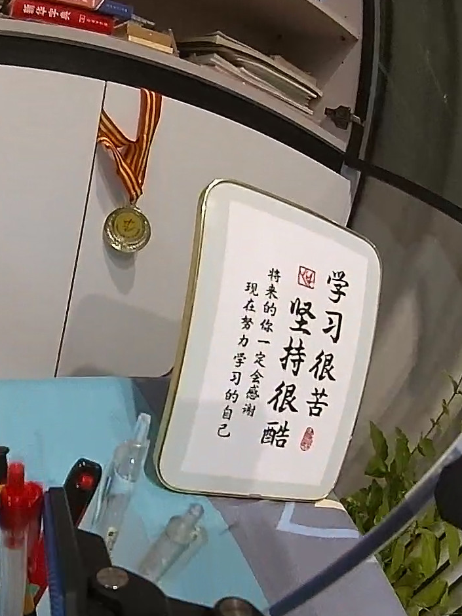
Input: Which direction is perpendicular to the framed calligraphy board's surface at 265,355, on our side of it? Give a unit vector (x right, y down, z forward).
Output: (0.44, 0.01, -0.90)
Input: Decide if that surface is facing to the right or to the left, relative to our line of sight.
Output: to the right
